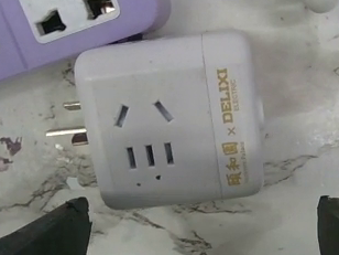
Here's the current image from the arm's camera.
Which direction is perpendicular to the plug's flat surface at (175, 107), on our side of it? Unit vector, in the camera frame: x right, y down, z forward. (-0.15, 0.21, -0.97)
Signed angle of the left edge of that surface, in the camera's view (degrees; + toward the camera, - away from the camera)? -8
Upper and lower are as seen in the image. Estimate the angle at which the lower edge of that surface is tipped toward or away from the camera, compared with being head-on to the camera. Away by 10 deg
